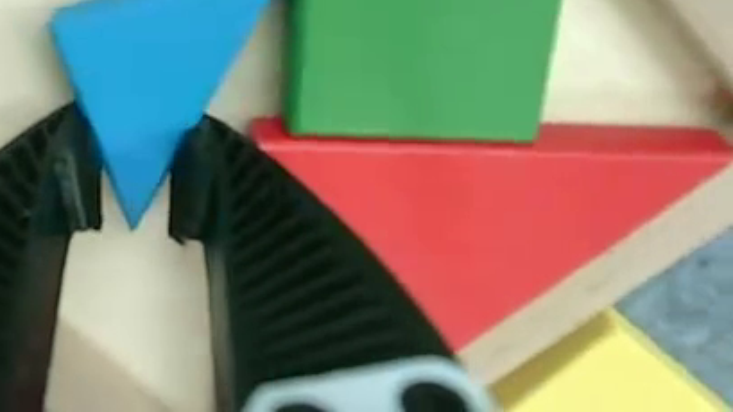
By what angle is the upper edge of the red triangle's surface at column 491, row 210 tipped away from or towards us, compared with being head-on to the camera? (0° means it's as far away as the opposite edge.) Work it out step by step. Normal (right, down, forward): (0.20, 0.58, -0.79)
Result: towards us by 37°
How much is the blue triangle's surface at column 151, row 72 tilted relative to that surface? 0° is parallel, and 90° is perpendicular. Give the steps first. Normal (right, down, forward): (0.24, 0.58, -0.78)
Other normal: (0.20, 0.58, -0.79)
Result: 2°
